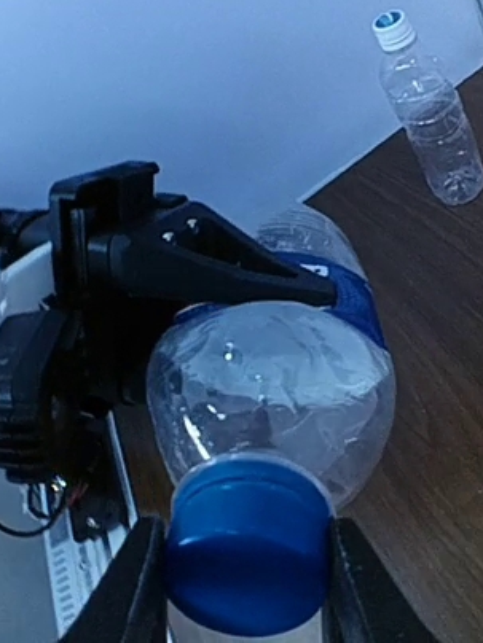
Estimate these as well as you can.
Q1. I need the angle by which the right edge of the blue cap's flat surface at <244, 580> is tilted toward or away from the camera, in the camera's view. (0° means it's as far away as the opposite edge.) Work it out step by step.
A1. Normal (right, down, forward): [-0.08, 0.29, -0.95]
Result: Toward the camera by 6°.

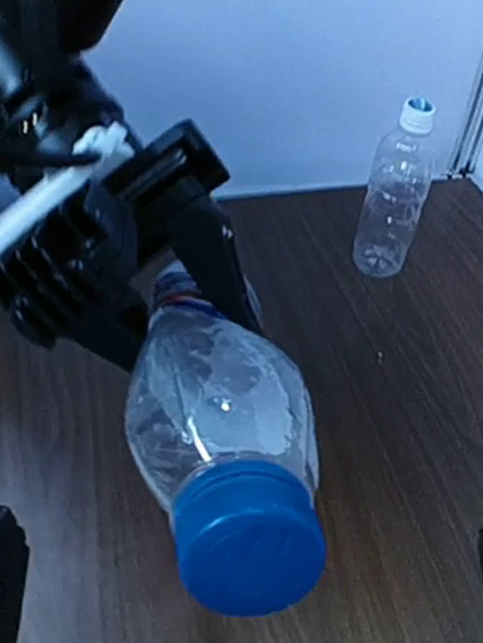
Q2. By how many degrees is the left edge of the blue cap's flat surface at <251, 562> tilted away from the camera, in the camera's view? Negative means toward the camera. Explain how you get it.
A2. Normal (right, down, forward): [0.10, 0.24, -0.97]
Result: -9

